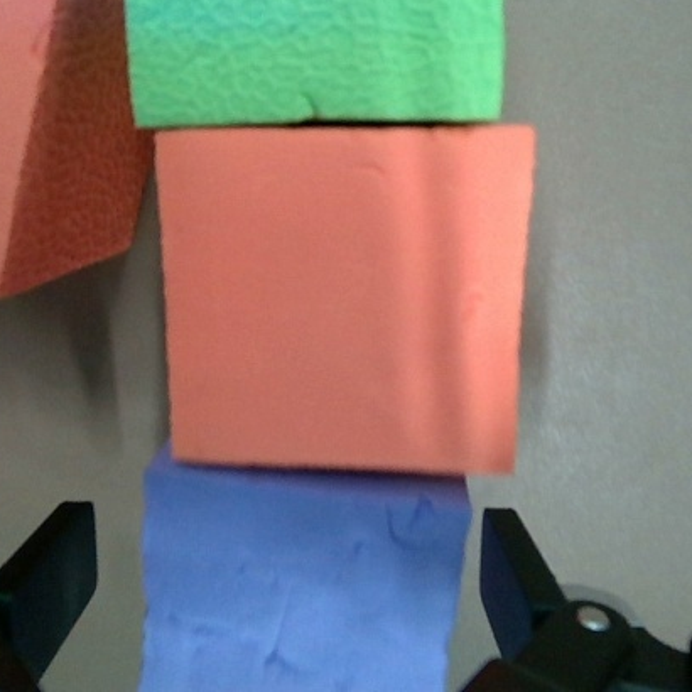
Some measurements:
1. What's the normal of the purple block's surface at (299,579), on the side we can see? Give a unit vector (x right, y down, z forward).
x=-0.09, y=0.29, z=-0.95
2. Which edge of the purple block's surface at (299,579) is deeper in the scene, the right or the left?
The left edge
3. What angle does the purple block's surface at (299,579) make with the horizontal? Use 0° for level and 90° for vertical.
1 deg
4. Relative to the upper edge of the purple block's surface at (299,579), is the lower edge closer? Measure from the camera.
No
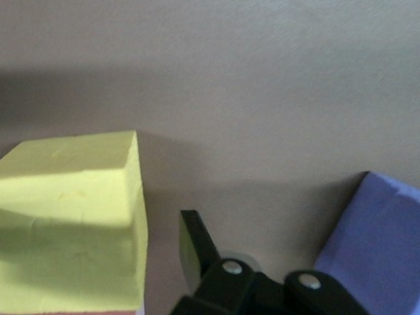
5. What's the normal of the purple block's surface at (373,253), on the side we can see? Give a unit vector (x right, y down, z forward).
x=-0.89, y=-0.39, z=-0.25
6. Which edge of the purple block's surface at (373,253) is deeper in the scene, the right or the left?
The left edge
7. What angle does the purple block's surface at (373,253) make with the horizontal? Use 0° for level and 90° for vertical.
90 deg
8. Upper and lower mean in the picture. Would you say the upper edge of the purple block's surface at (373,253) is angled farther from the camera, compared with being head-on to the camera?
Yes
